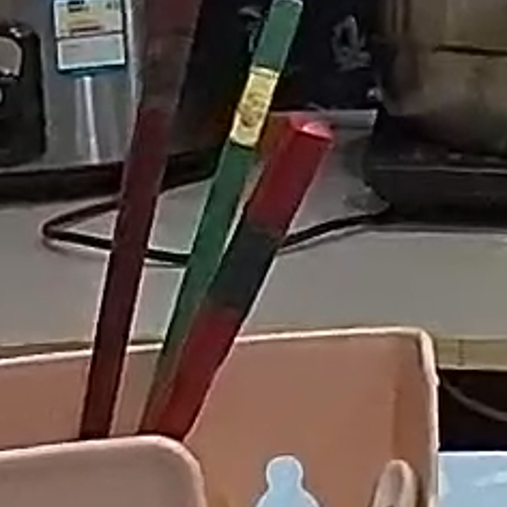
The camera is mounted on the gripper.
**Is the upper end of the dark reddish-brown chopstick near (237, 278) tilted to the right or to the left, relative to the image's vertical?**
right

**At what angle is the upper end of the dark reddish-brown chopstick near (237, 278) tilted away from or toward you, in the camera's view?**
toward by 31 degrees

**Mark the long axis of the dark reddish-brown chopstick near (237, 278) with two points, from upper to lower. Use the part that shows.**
(314, 118) and (162, 440)

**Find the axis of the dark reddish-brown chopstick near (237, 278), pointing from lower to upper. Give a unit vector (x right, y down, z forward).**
(0.36, -0.80, -0.48)

